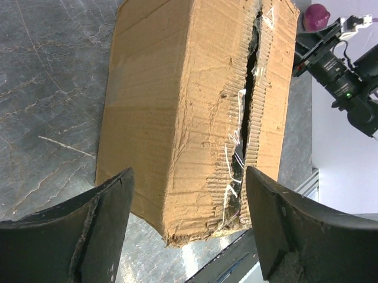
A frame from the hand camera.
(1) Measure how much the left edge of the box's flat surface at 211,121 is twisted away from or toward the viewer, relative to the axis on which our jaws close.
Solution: 38° toward the viewer
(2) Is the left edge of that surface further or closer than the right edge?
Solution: closer
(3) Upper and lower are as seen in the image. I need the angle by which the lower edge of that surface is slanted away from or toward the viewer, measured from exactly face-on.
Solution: 3° away from the viewer
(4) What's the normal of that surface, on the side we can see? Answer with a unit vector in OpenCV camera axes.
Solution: (0.60, 0.10, -0.79)
